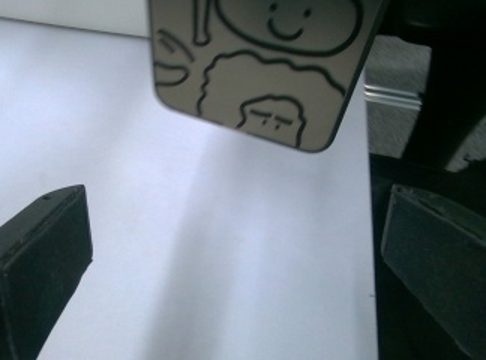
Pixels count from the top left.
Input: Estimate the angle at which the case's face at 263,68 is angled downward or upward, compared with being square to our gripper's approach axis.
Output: 26° downward.
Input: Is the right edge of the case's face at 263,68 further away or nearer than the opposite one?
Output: Nearer.
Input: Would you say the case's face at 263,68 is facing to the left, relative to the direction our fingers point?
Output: Yes.
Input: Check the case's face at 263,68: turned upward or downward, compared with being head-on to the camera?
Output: Downward.
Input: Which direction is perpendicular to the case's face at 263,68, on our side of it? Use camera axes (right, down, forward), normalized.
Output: x=-0.33, y=0.63, z=-0.70
